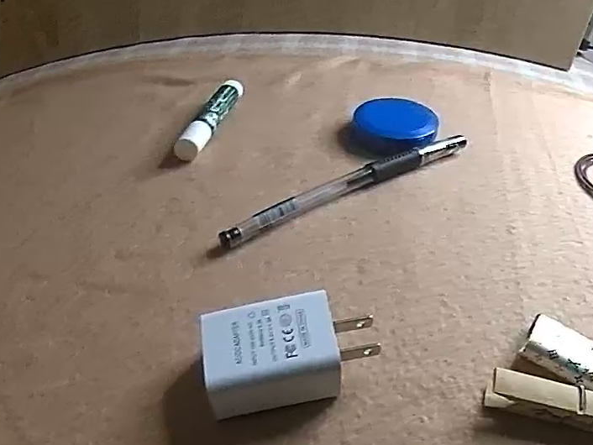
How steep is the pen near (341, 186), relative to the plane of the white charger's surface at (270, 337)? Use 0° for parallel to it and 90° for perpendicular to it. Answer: 0°
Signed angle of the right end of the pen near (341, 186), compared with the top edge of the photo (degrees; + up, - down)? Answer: 22
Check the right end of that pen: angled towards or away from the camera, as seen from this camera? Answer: Away from the camera
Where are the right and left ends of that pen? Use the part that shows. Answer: (467, 141) and (220, 243)
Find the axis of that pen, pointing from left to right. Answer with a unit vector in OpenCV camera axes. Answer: (0.84, -0.38, 0.38)
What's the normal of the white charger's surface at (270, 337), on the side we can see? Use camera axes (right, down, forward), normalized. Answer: (-0.03, -0.74, -0.67)
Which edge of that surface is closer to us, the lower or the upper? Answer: The lower edge
